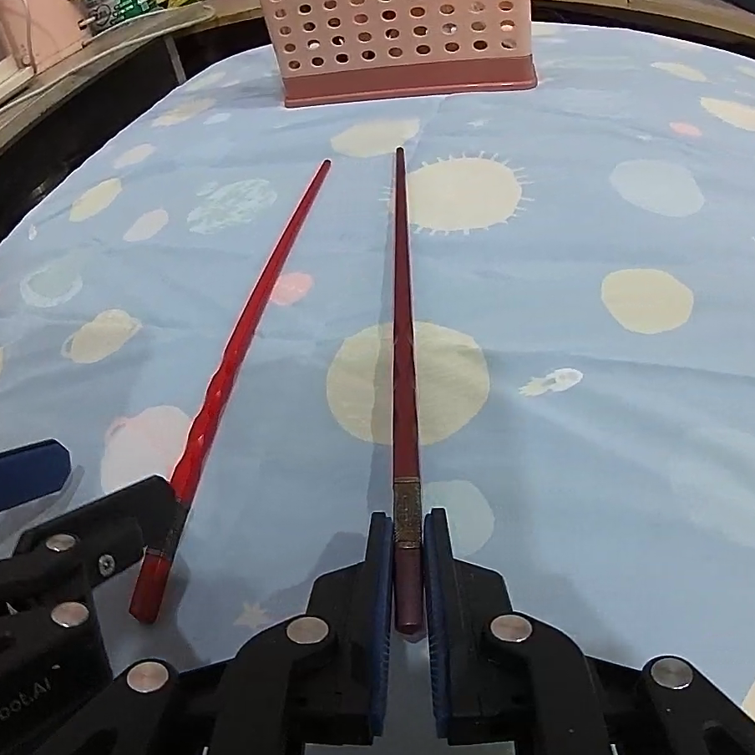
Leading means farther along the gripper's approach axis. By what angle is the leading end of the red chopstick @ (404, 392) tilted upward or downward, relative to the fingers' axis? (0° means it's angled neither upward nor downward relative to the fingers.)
Up by 36°.

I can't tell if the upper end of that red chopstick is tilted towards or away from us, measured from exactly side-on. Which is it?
Away.

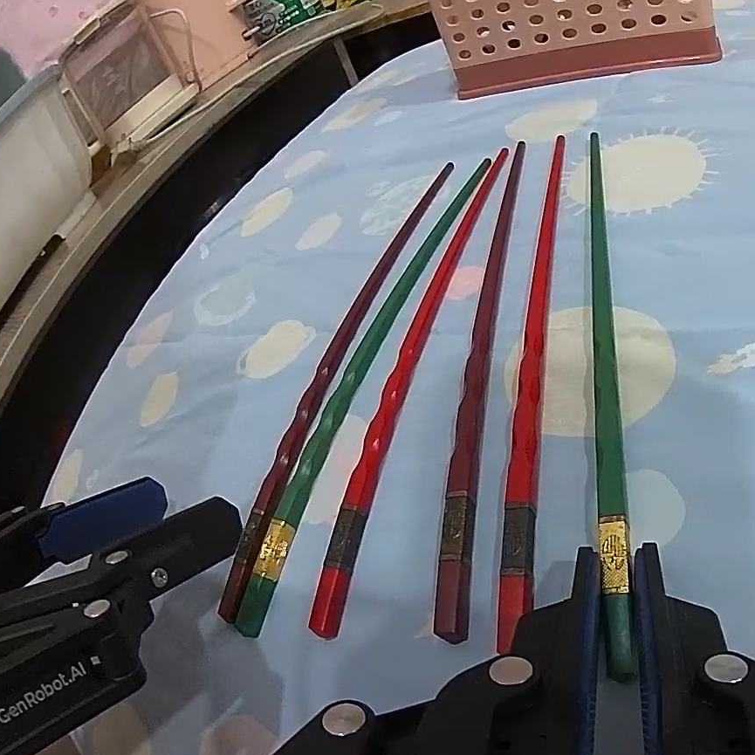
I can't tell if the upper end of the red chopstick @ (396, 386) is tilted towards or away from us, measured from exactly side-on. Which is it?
Away.

